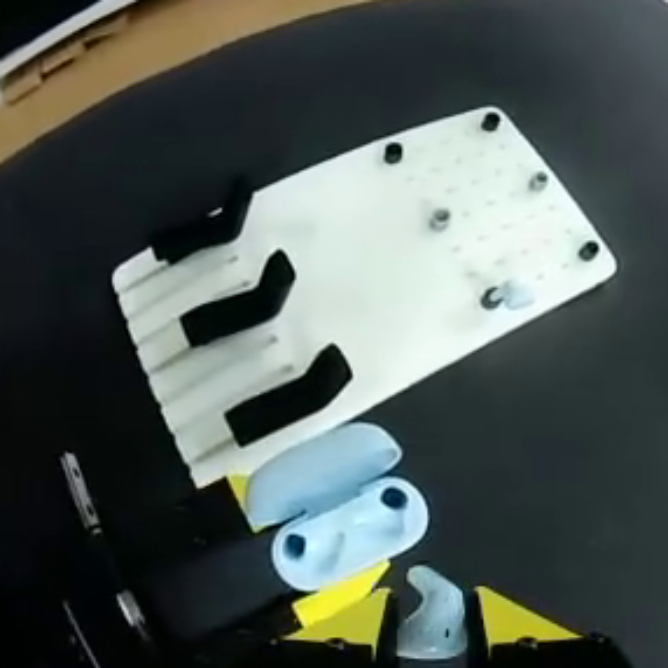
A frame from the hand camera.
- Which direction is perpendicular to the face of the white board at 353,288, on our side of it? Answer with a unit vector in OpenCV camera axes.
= (-0.04, -0.32, -0.95)
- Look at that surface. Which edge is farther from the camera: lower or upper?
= the upper edge
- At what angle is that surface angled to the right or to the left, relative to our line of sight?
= 0°
